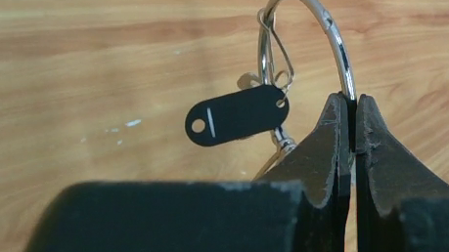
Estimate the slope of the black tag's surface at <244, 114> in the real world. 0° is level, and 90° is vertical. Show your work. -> Normal (right, down, forward): (0.09, 0.08, -0.99)
Up: (0.47, -0.17, -0.87)
Result: 27 degrees.
